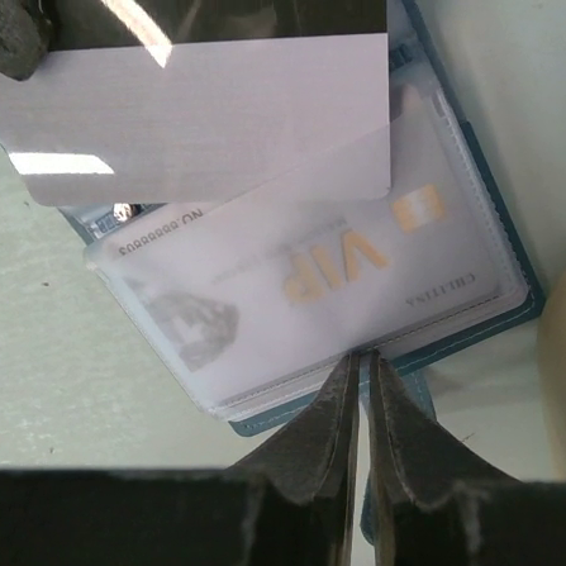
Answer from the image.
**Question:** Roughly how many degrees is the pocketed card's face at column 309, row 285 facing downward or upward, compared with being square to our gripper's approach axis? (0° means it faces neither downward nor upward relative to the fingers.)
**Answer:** Upward by 25°

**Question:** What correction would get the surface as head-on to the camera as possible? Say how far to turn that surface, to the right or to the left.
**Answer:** Turn it to the right by 6°

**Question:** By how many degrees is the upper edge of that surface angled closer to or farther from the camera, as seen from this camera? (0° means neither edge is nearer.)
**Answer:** Closer to the camera by 25°

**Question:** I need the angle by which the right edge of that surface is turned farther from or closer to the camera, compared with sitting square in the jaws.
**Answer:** 0°

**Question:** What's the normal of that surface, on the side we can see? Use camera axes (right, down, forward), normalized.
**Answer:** [-0.14, 0.41, -0.90]

